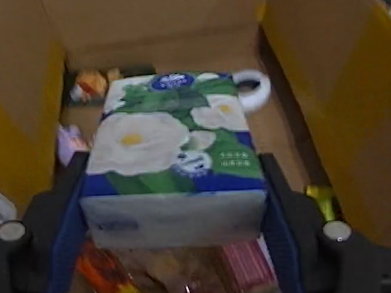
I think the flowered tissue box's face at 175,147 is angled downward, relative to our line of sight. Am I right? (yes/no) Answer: no
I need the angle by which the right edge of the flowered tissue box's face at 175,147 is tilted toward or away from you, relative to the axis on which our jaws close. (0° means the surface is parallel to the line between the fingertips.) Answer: 4 degrees toward
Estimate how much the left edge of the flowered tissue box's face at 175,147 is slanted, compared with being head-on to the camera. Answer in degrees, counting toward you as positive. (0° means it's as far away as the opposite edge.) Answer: -5
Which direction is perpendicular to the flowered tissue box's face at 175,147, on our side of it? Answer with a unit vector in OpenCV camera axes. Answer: x=-0.02, y=-0.76, z=-0.65
